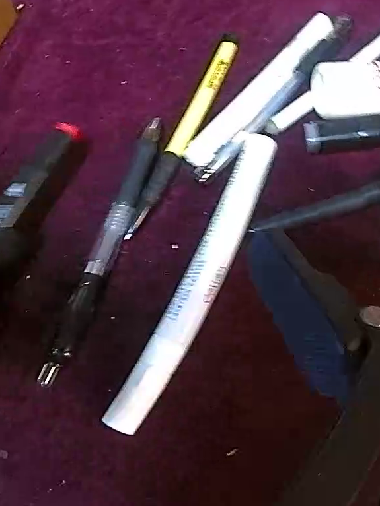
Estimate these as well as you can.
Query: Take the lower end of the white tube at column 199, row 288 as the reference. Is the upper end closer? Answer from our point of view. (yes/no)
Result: no
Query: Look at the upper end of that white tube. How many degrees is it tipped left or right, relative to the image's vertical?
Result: 27° right
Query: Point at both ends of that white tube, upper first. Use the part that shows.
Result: column 265, row 135 and column 115, row 429
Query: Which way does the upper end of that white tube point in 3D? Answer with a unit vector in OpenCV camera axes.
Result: (0.42, -0.88, 0.22)
